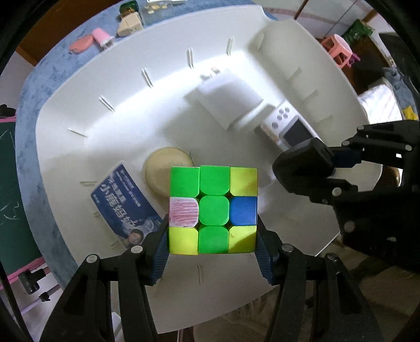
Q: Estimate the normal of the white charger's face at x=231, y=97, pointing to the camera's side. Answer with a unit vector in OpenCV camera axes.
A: [0.07, -0.05, -1.00]
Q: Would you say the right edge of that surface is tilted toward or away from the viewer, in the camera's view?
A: Away from the viewer.
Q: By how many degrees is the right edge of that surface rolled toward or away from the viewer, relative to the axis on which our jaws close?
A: Away from the viewer by 4 degrees.
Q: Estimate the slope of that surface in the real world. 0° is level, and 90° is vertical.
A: 1 degree.
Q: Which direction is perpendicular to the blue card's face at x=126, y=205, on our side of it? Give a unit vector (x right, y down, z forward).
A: [0.08, -0.08, -0.99]
